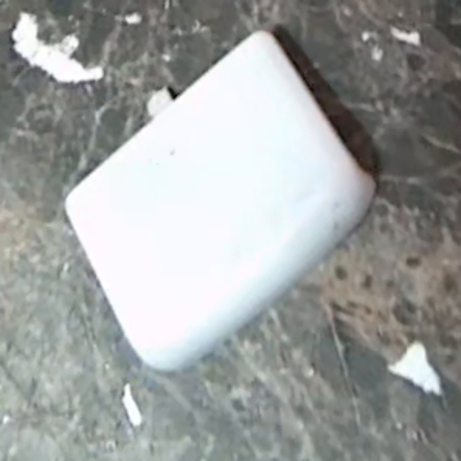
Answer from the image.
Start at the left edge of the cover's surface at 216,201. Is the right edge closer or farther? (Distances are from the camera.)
Closer.

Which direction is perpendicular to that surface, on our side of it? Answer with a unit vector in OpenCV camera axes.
x=-0.38, y=-0.03, z=-0.93

